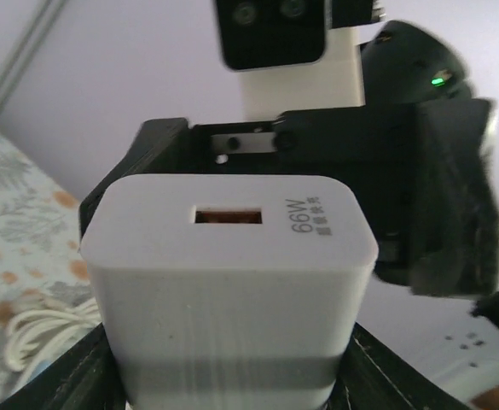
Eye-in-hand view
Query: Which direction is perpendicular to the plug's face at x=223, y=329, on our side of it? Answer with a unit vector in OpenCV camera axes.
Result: [0.04, 0.55, -0.83]
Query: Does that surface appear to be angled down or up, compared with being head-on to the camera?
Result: down
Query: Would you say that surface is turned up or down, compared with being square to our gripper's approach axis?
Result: down
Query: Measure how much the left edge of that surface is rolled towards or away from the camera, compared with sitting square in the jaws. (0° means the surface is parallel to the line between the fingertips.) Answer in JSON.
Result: {"direction": "away", "degrees": 1}
